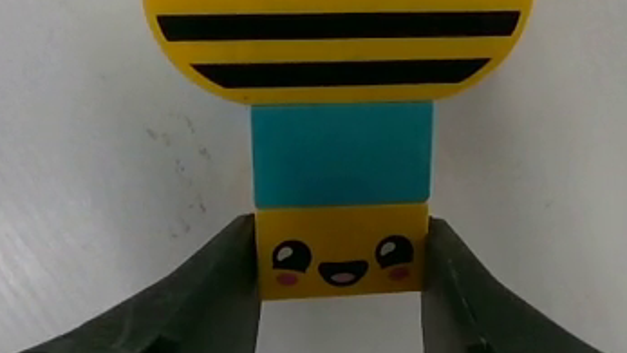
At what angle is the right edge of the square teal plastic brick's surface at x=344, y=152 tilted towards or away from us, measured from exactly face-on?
6° away
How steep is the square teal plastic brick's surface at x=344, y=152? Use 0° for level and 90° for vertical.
5°
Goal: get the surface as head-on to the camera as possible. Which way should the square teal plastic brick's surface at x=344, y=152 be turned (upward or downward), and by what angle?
turn it 24° up
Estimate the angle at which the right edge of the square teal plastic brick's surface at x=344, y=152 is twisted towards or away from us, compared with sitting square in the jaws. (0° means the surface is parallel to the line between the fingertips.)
8° away
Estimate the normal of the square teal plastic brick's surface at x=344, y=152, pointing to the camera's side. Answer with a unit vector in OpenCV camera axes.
x=0.06, y=0.44, z=-0.89
